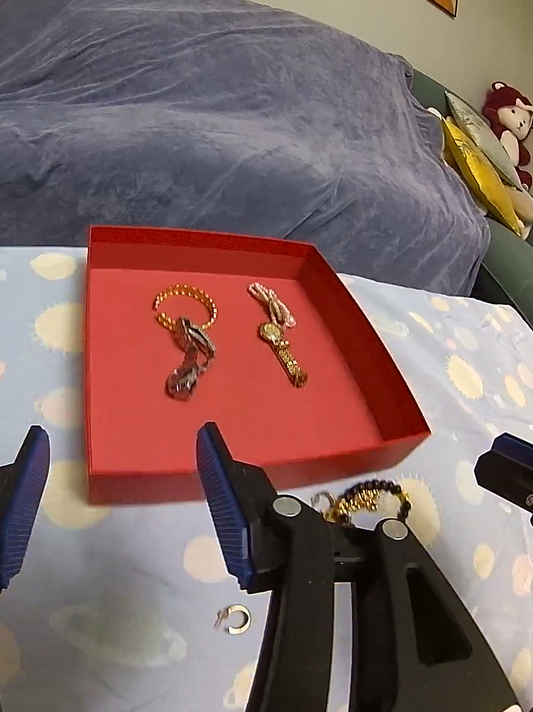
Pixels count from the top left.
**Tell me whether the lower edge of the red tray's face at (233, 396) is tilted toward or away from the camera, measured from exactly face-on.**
toward

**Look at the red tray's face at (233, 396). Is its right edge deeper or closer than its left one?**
deeper

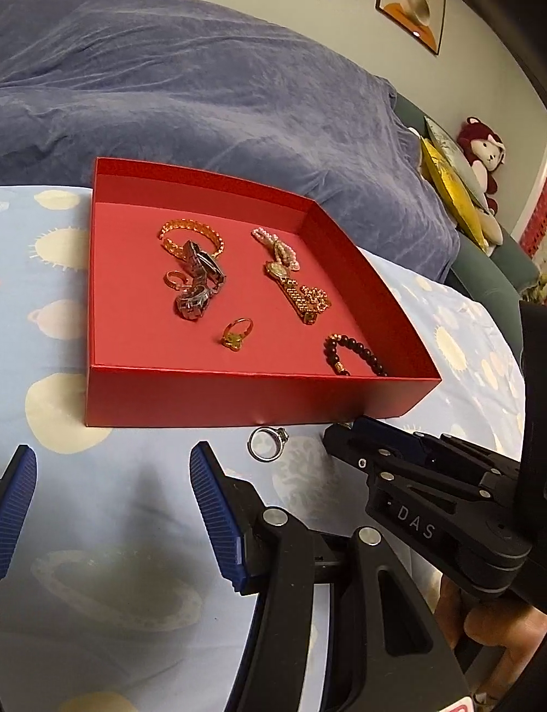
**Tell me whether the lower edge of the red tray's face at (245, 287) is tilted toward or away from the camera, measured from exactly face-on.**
toward

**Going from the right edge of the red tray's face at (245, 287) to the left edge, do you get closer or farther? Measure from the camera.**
closer

